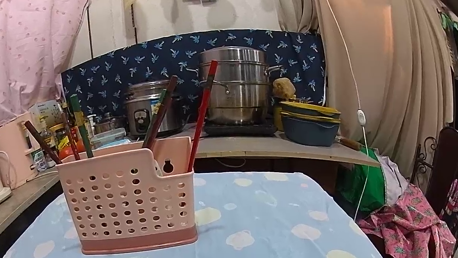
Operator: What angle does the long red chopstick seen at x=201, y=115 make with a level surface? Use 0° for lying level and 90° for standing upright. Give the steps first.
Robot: Ends: upper x=214, y=60; lower x=189, y=172
Axis, lower to upper (right, down, forward): [0.25, -0.96, -0.09]
Up: [-0.01, -0.98, -0.17]
Result: 74 degrees.
